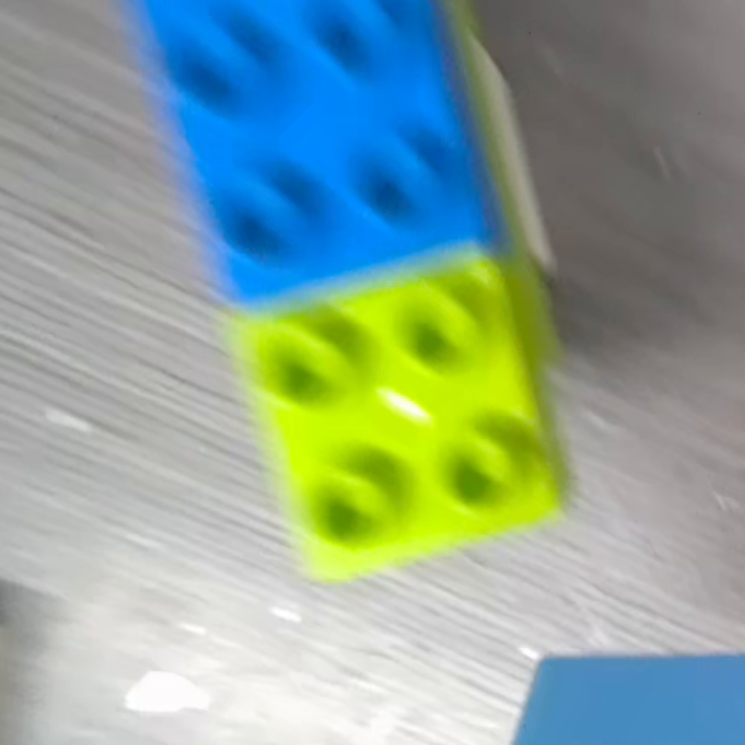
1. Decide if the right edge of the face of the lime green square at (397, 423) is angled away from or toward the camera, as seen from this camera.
toward the camera
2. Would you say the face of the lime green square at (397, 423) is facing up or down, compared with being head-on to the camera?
down
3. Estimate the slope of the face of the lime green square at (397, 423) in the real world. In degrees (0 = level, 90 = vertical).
8°
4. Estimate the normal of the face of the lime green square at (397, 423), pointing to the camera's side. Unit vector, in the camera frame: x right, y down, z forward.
(-0.26, 0.09, -0.96)
